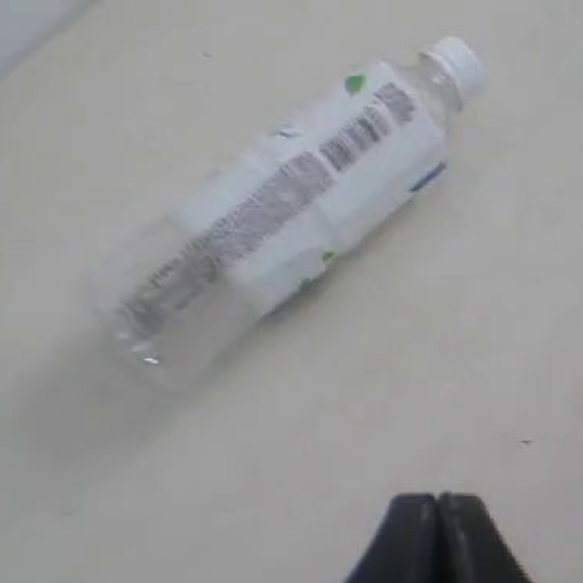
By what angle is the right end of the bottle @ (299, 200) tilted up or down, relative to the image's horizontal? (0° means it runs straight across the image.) up by 39 deg
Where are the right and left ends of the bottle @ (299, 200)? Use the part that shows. (476, 56) and (118, 344)
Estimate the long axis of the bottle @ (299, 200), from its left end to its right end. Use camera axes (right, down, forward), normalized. x=0.76, y=-0.64, z=0.04
